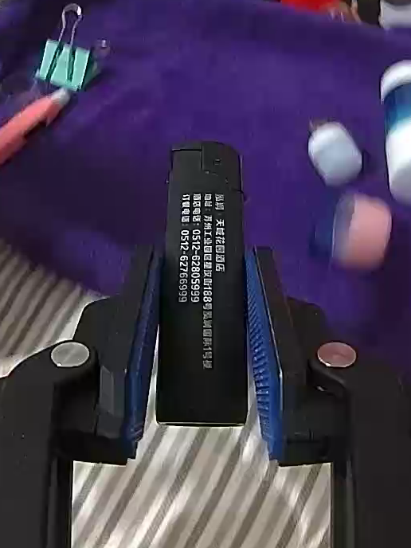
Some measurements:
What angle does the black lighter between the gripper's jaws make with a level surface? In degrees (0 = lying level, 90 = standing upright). 10°
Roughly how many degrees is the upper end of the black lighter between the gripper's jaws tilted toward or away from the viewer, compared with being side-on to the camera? Away from the viewer by 18°
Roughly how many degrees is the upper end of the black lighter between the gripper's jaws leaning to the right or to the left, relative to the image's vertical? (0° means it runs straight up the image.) 0°
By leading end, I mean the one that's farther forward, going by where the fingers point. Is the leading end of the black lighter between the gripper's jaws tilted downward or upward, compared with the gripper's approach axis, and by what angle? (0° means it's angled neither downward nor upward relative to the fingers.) Upward by 41°
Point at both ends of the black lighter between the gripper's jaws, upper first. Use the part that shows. (204, 142) and (205, 427)
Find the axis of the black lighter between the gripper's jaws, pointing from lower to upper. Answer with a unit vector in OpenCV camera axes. x=0.00, y=-0.95, z=0.31
